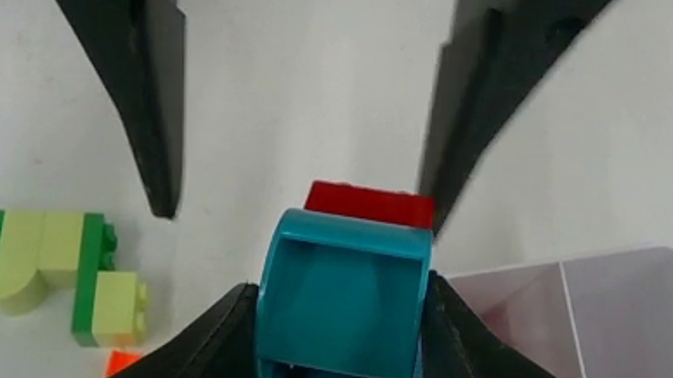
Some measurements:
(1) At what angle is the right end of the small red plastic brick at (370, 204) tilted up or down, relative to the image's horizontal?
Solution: Down by 8°
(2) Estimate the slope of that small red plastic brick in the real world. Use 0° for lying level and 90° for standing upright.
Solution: 12°
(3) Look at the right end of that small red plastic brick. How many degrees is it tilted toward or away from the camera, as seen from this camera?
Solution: Toward by 3°
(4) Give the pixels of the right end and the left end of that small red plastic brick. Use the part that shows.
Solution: (434, 213) and (306, 195)
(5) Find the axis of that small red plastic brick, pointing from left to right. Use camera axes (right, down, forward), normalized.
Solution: [0.99, 0.14, -0.10]
